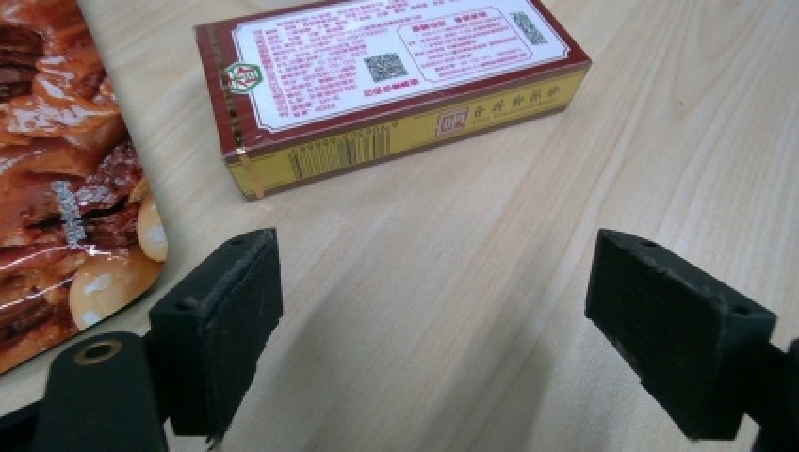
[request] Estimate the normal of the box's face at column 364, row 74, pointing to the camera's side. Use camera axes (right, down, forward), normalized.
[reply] (0.03, -0.43, -0.90)
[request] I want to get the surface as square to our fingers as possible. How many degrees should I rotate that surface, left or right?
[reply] turn it left by 3 degrees
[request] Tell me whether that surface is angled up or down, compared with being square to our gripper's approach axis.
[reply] up
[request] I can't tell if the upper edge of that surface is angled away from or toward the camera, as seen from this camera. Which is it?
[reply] away
